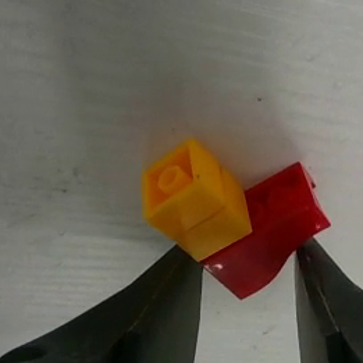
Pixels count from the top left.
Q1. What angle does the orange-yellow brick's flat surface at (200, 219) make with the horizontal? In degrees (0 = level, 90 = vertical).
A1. 3°.

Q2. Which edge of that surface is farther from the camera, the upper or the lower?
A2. Lower.

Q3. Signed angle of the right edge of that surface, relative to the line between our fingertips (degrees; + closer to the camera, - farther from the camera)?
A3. -9

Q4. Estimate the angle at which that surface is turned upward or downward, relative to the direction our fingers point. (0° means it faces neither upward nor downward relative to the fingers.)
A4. Up by 12°.

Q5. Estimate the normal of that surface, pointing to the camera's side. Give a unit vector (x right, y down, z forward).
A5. [0.03, 0.62, -0.78]

